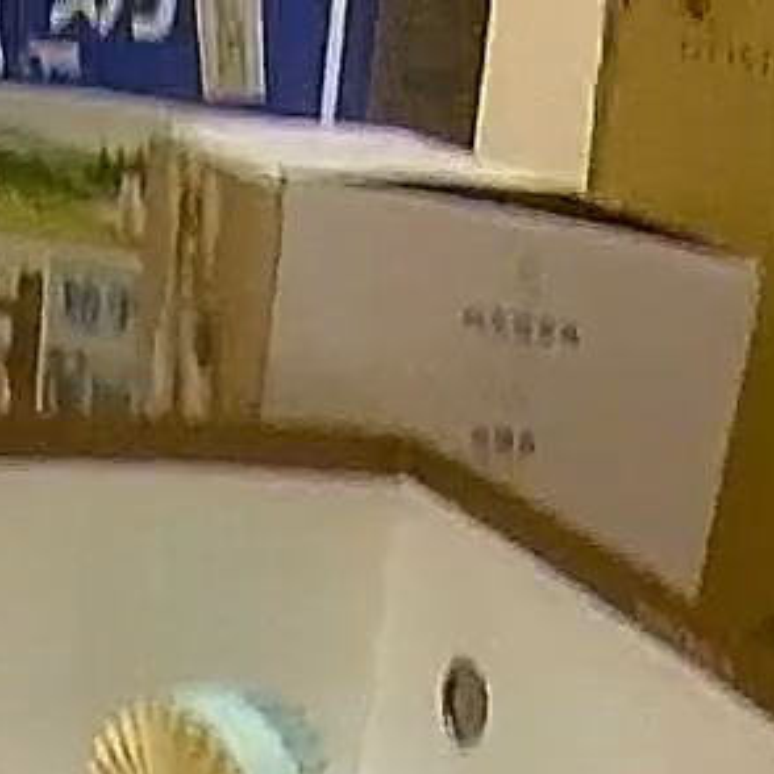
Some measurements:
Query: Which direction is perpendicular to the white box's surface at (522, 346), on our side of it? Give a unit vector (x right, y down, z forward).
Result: [0.32, 0.20, -0.93]
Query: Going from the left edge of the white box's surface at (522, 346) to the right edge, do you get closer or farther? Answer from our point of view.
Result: Farther.
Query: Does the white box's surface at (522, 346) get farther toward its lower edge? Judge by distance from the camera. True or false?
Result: True.
